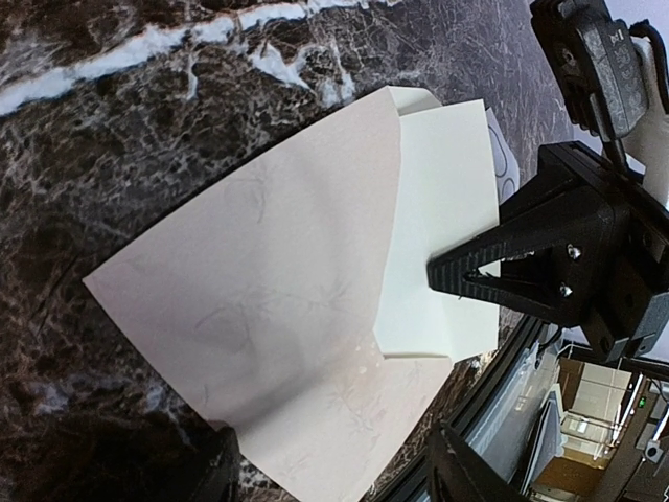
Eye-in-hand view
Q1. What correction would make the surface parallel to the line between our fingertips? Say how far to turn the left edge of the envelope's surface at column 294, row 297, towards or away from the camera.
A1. Turn it away from the camera by 44 degrees.

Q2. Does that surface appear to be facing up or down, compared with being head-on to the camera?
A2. Down.

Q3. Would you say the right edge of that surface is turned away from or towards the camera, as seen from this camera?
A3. Away.

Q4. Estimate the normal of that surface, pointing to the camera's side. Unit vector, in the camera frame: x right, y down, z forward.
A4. [0.70, 0.14, -0.70]

